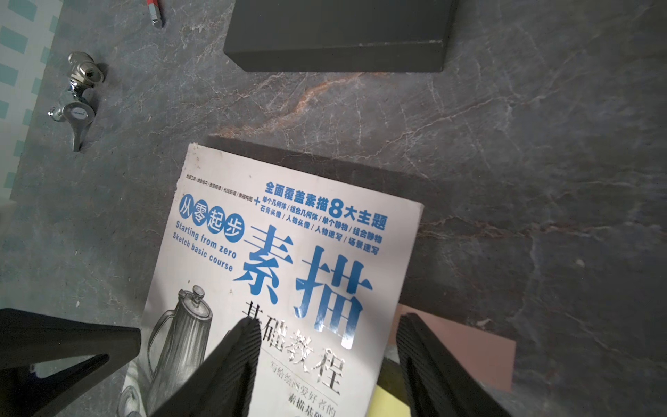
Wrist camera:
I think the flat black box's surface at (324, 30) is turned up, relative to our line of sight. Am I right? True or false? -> True
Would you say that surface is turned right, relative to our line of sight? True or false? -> False
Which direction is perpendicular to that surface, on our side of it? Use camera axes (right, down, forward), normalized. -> x=-0.37, y=-0.11, z=-0.92
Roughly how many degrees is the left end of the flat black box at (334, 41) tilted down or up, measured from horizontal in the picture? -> 0°
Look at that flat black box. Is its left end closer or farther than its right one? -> Farther
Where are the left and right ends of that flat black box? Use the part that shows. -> (221, 41) and (449, 41)
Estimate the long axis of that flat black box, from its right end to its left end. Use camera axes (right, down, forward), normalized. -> x=-0.89, y=-0.26, z=0.37
